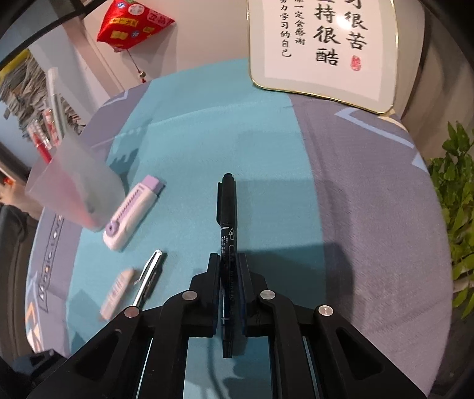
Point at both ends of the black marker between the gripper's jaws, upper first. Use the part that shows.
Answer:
(227, 173) and (228, 358)
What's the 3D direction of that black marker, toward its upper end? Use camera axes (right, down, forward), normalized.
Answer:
(-0.03, -0.88, 0.47)
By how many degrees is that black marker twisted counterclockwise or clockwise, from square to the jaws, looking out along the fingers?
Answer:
0 degrees
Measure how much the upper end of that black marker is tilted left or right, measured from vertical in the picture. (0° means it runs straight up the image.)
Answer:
0 degrees
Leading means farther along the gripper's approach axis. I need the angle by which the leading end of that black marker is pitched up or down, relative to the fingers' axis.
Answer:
up by 50 degrees
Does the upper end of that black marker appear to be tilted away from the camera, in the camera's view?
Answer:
yep
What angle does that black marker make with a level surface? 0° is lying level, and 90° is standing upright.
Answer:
0 degrees
